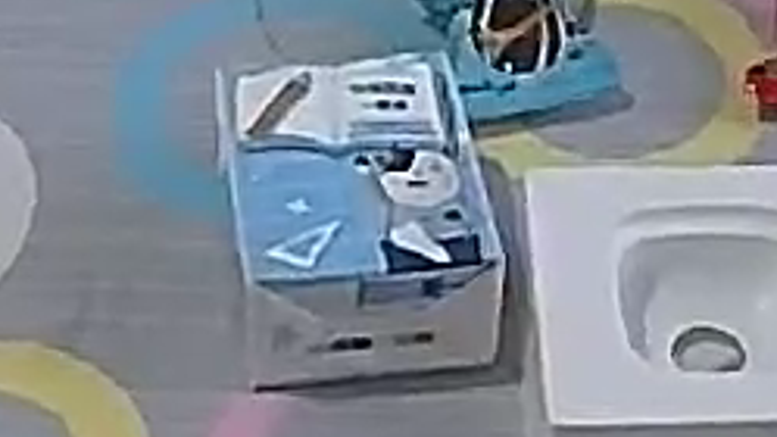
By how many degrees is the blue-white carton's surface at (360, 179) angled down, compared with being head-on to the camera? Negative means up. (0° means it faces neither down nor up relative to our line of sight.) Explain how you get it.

Normal (right, down, forward): x=0.04, y=-0.70, z=-0.72
Result: -45

